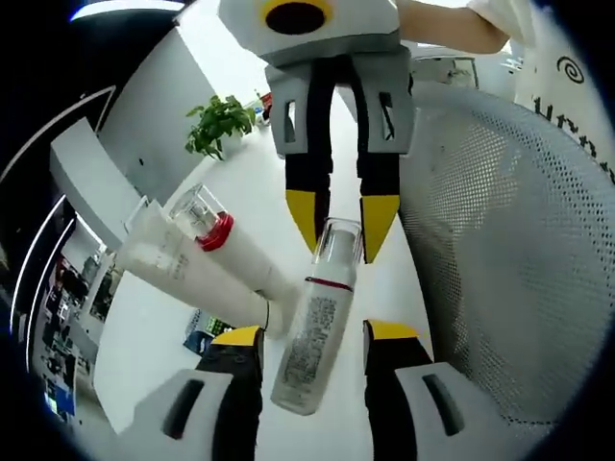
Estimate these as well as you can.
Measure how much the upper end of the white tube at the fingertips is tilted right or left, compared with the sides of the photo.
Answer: Right by 16°.
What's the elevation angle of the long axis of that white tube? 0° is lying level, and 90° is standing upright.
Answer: 9°.
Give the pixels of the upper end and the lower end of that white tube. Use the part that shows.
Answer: column 346, row 219 and column 290, row 411
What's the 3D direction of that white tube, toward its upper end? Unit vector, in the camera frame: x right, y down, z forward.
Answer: [0.28, -0.86, 0.42]
